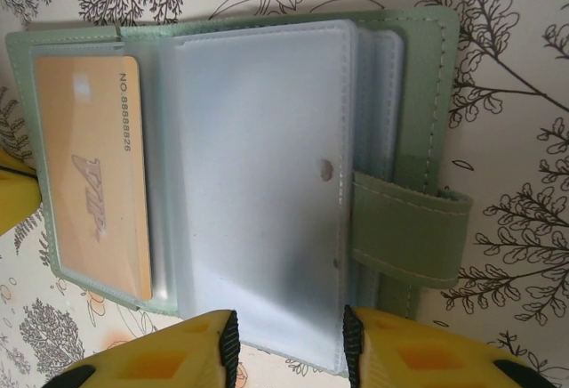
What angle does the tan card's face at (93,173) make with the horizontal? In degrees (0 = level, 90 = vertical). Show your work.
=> Normal (right, down, forward): (-0.48, 0.22, -0.85)
Up: (-0.42, 0.24, -0.88)
Result: 4°
